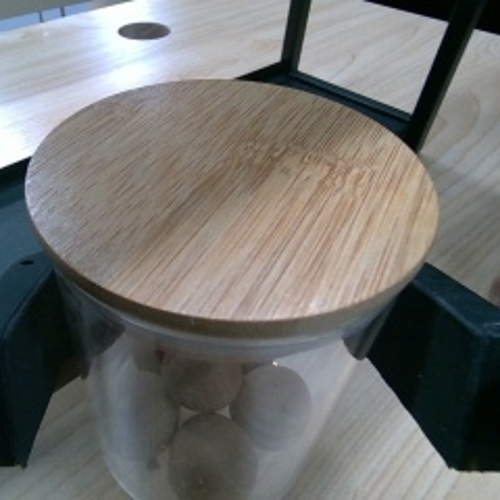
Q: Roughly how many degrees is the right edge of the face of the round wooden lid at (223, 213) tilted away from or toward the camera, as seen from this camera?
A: away from the camera by 8°
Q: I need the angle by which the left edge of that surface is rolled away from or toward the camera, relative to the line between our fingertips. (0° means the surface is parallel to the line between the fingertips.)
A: toward the camera by 1°
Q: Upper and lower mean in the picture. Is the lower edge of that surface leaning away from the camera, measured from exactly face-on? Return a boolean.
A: false
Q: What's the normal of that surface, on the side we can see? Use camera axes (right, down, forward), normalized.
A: x=0.13, y=-0.71, z=-0.69
